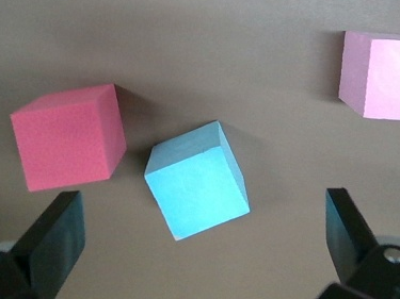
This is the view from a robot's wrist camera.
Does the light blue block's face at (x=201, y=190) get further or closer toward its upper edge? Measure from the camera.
Closer.
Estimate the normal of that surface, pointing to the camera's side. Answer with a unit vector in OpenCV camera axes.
[-0.04, 0.36, -0.93]
